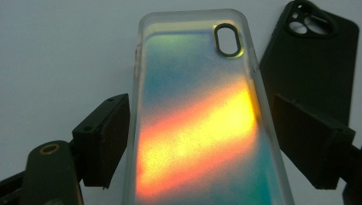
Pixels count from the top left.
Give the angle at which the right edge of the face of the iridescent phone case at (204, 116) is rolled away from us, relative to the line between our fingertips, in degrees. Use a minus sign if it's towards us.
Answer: -1
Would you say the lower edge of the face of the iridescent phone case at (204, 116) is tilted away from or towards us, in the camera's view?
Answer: Towards.
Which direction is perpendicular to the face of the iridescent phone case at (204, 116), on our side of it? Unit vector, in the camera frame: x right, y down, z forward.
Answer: x=-0.02, y=-0.43, z=-0.90
